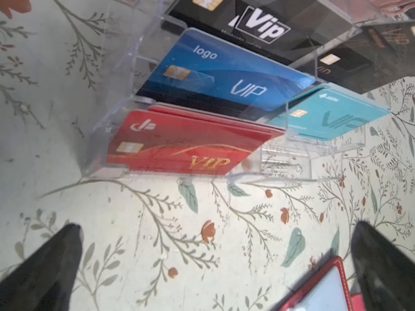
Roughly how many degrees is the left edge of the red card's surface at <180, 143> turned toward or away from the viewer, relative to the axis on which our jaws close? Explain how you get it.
Normal (right, down, forward): [0.20, 0.87, -0.45]
Line between the fingertips: [1.00, 0.00, -0.01]
Result: Toward the viewer by 12 degrees.
